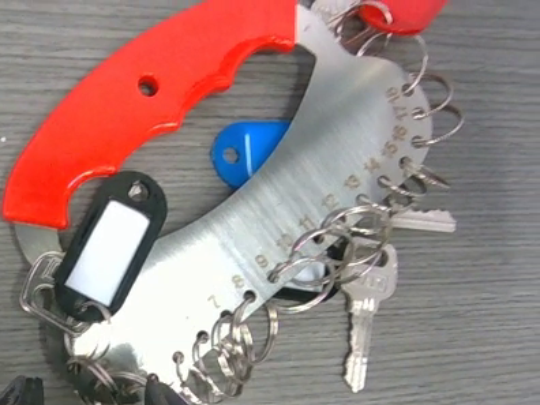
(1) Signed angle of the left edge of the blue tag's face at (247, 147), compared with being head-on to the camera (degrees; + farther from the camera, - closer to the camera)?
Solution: -18
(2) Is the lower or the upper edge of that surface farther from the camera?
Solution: Upper.
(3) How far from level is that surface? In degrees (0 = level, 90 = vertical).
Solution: 9°.
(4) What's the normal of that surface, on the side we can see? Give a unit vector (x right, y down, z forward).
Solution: [0.34, -0.22, -0.92]
